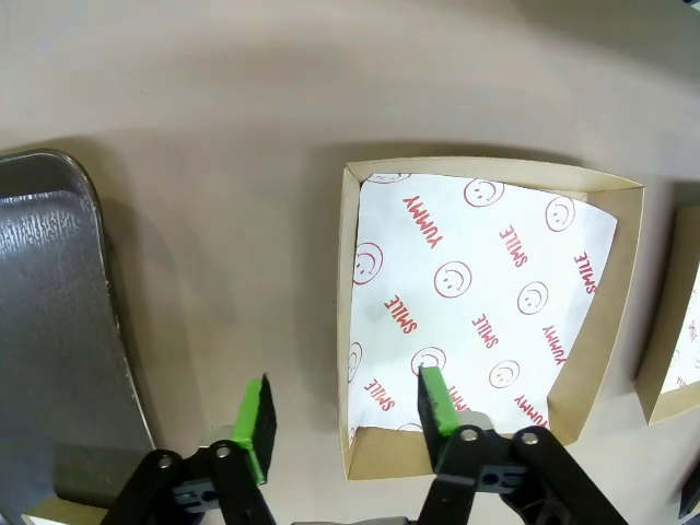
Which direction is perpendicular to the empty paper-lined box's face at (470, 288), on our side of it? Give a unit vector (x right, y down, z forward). [0.08, 0.31, -0.95]
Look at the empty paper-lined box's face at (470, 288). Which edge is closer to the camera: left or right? Left
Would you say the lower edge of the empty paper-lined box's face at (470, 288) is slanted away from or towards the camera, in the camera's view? Away
